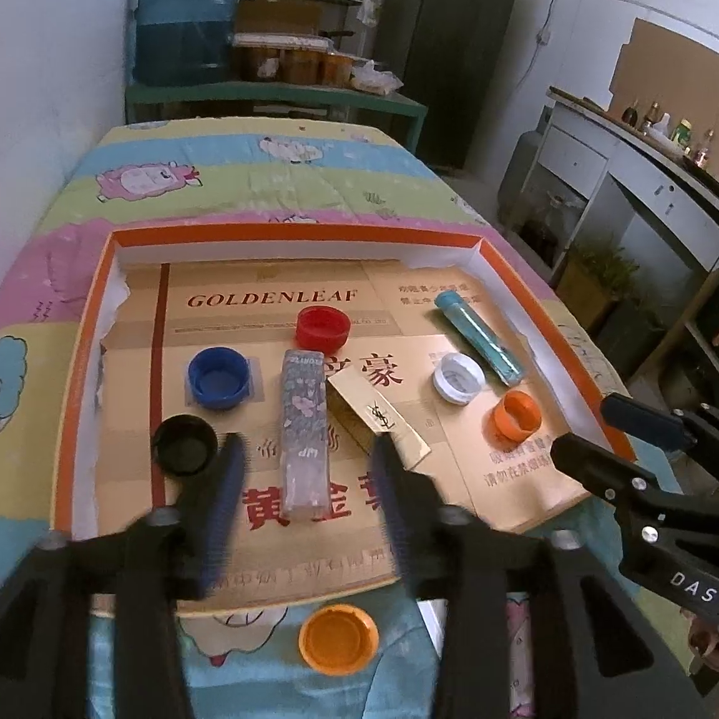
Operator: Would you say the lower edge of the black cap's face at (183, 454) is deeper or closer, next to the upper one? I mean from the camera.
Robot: closer
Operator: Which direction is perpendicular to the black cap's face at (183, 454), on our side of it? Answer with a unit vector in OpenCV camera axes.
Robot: [0.42, -0.49, -0.76]
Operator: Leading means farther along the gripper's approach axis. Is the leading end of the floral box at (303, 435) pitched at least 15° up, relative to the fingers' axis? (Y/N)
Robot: Y
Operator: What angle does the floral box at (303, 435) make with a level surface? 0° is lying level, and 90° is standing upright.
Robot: 4°
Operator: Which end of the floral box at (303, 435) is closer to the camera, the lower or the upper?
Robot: lower
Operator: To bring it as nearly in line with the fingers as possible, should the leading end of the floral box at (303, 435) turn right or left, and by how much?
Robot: turn it right by 2°
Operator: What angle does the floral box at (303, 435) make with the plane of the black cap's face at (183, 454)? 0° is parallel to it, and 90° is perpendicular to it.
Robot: 6°
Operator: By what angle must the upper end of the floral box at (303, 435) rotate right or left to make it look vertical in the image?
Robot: turn it right by 2°
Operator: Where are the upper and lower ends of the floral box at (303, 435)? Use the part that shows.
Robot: (300, 349) and (305, 521)
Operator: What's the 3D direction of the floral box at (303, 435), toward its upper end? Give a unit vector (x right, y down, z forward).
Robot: [-0.11, -0.80, 0.59]
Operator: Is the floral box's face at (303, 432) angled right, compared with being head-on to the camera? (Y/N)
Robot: Y
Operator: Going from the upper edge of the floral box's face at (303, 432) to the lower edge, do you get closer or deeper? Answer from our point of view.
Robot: closer
